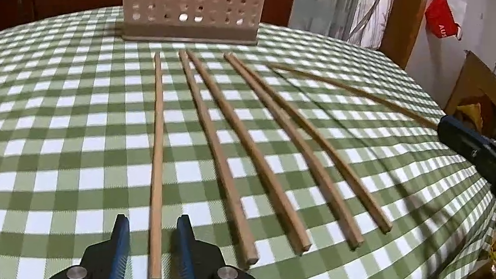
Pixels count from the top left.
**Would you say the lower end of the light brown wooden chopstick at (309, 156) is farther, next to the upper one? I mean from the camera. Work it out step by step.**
Ends: lower (359, 245); upper (246, 75)
Axis, upper to lower (right, down, forward): x=0.38, y=0.66, z=-0.65
Result: no

